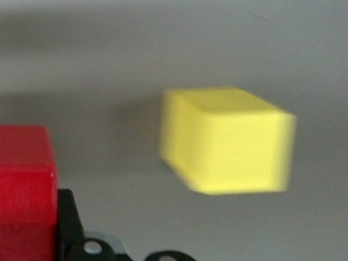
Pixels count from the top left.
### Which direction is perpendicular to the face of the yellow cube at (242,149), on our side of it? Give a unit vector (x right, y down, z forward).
x=0.30, y=0.38, z=-0.88

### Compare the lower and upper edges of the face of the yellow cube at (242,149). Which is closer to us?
The upper edge

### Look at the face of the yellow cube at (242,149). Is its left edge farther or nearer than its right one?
Nearer

